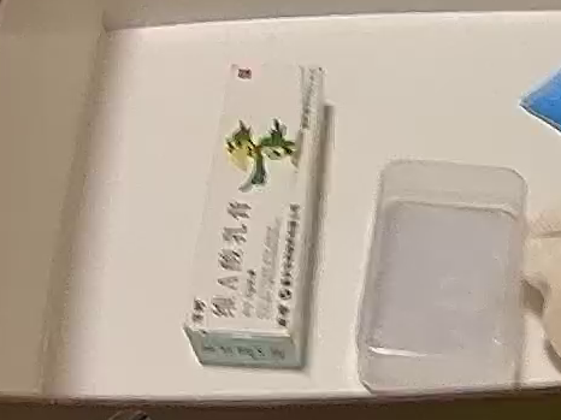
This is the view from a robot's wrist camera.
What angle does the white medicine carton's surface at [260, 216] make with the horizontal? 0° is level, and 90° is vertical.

2°

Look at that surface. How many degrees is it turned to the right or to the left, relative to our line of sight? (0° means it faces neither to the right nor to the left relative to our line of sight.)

left by 7°

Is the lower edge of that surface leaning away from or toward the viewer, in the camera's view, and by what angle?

toward by 33°

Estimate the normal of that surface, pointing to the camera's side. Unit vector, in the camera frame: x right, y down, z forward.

x=-0.08, y=-0.55, z=-0.83

